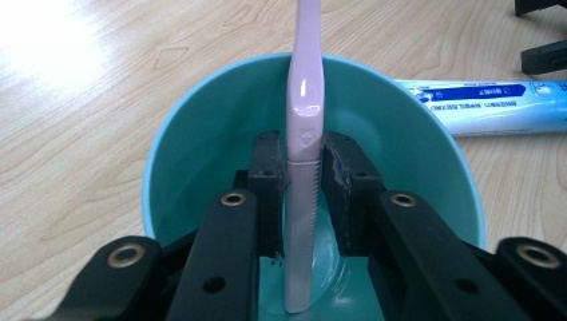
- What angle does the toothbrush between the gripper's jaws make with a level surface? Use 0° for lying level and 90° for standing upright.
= 46°
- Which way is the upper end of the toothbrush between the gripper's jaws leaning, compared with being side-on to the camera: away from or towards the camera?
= Towards
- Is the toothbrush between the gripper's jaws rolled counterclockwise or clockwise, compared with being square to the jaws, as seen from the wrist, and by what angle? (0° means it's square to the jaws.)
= 1° clockwise
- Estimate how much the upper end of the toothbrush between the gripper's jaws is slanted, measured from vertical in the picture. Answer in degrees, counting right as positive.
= 2
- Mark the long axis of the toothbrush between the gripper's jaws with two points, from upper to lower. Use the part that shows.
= x=310, y=0 and x=297, y=312
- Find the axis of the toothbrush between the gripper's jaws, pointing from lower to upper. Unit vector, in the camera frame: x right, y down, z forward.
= x=0.02, y=-0.94, z=-0.34
